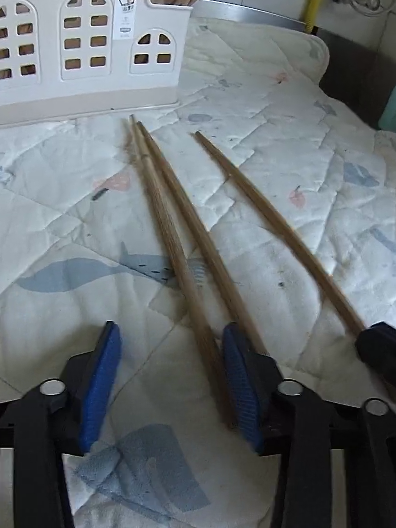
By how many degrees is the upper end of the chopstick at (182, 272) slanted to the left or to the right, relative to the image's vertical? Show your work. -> Ends: upper (128, 116); lower (234, 427)
Result: 19° left
